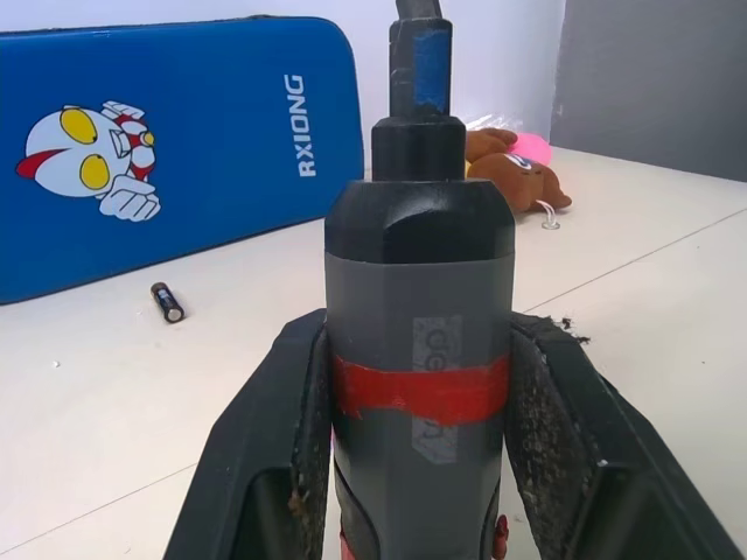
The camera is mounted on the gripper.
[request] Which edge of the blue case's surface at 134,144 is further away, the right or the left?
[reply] Right.
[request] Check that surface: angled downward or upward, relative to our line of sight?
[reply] Down.
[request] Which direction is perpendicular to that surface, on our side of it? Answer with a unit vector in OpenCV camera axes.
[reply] [0.56, 0.38, -0.74]
